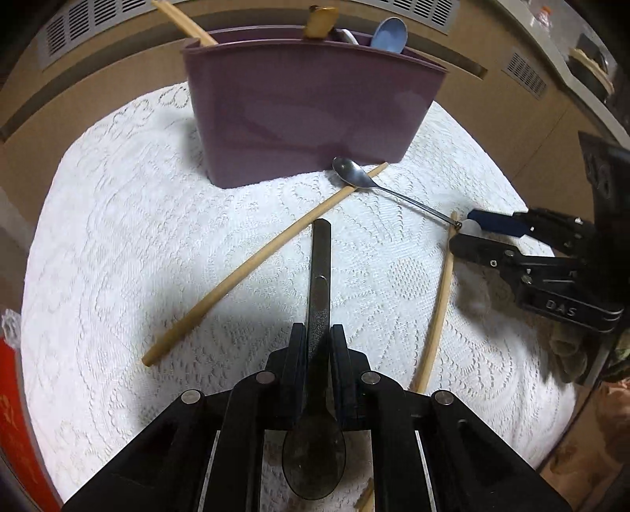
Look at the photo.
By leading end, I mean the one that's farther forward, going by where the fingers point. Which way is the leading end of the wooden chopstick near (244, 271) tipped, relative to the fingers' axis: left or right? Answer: right
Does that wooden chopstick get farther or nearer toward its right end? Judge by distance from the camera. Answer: farther
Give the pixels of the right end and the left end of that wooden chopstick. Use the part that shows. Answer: (352, 184) and (144, 364)
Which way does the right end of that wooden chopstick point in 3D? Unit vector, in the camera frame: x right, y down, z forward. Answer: x=0.66, y=-0.61, z=0.44
